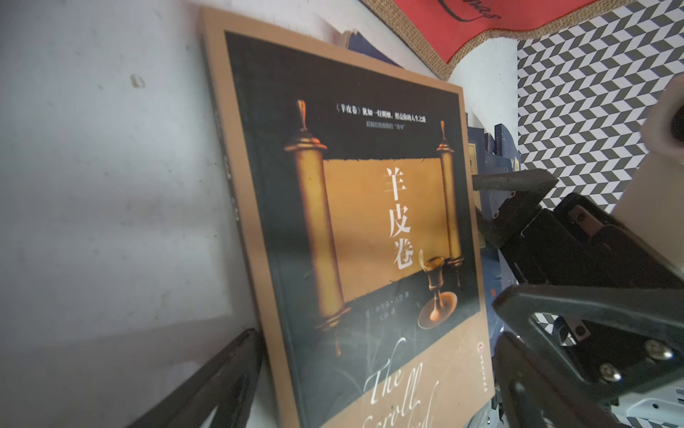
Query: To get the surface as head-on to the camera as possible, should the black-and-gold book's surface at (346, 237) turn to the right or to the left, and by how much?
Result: Turn it to the left by 33°.
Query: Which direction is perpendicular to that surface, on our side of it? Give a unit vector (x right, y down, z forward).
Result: [0.53, -0.06, -0.84]
